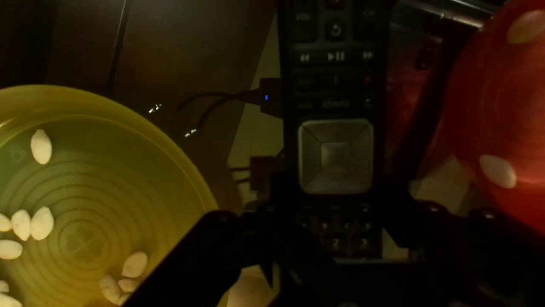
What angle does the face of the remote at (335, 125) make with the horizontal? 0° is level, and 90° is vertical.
2 degrees
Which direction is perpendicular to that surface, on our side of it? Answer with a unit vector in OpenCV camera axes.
x=-0.08, y=0.21, z=-0.97
